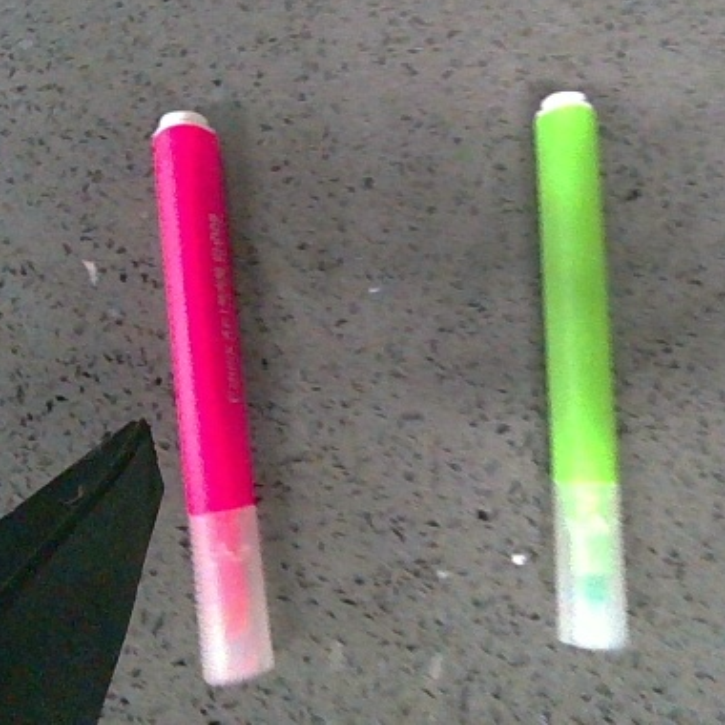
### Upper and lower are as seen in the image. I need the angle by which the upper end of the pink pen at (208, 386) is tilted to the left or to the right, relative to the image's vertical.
6 degrees to the left

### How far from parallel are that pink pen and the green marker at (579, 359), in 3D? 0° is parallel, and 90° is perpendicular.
9 degrees

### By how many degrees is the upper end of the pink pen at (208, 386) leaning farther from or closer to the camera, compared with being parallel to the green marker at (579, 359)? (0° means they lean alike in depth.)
3 degrees farther from the camera

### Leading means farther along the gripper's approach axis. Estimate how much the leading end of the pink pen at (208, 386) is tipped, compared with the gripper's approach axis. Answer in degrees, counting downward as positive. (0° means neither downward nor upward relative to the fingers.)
-47

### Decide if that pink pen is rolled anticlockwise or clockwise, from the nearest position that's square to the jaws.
Anticlockwise

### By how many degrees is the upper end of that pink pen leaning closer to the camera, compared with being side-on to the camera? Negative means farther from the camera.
-7

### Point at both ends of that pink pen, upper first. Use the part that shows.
(180, 113) and (240, 680)

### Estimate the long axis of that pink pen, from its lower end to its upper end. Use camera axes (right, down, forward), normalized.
[-0.15, -0.98, 0.11]

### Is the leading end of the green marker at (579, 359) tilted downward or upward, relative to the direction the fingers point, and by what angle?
48 degrees upward

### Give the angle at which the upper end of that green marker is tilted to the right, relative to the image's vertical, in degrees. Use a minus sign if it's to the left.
-3

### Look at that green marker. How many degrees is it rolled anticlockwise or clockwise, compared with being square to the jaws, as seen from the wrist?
1 degree anticlockwise

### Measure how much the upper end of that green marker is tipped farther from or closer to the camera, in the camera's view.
6 degrees farther from the camera

